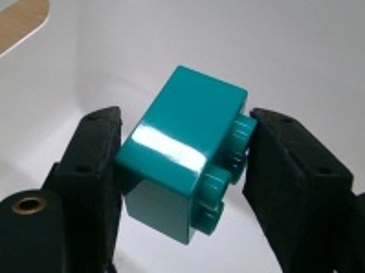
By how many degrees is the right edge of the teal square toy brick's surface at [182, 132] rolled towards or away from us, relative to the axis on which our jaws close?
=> 4 degrees towards us
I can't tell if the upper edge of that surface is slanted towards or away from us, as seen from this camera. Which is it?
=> Away from us
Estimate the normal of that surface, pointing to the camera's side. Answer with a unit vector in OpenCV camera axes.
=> [0.00, -0.52, -0.86]
